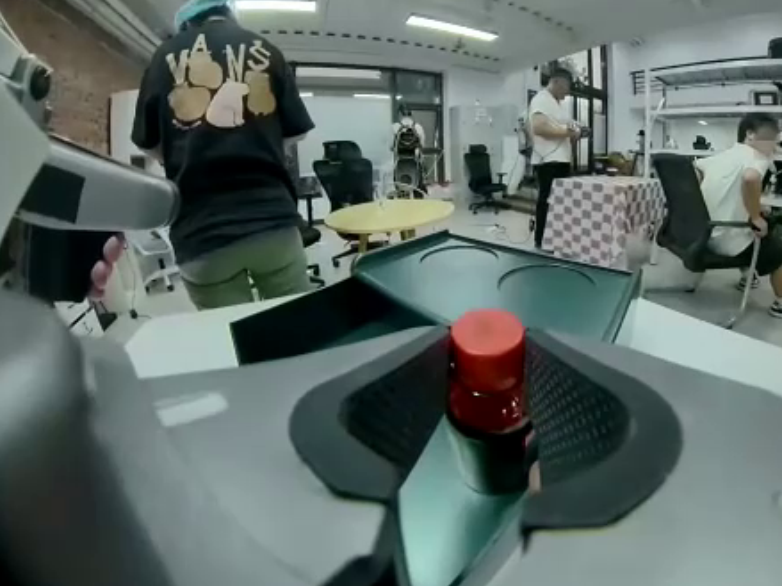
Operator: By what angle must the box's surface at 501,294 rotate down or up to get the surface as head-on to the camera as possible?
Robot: turn it down by 57°
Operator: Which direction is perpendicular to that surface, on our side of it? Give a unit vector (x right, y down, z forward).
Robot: (-0.18, -0.85, -0.50)
